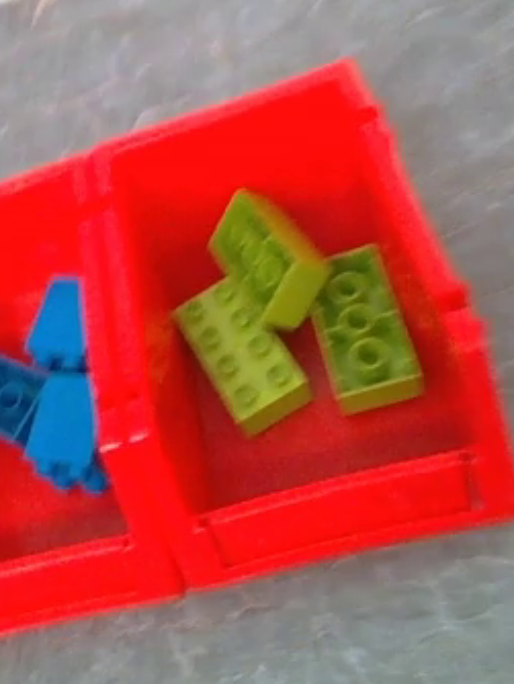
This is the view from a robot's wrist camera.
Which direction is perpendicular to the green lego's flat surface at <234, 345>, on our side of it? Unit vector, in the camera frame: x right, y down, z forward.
(-0.24, -0.39, -0.89)
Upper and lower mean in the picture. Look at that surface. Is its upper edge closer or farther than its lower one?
Farther.
